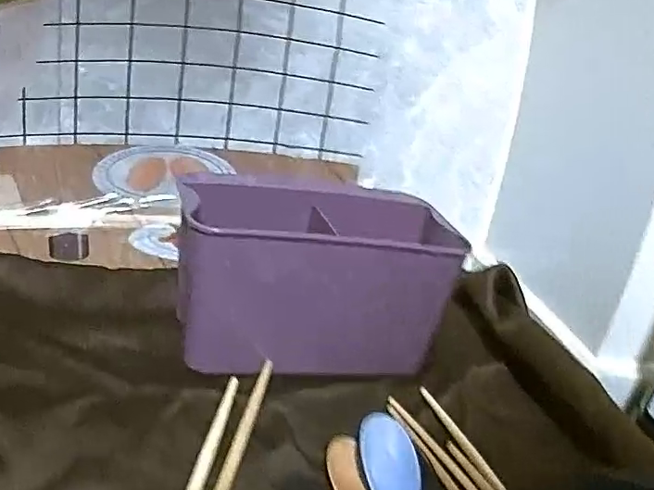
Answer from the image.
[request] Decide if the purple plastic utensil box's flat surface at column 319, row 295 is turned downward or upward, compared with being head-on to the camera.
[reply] downward
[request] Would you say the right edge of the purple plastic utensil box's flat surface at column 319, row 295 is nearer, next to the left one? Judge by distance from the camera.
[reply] no
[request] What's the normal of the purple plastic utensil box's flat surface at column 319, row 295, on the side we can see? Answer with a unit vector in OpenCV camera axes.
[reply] [0.29, 0.46, -0.84]
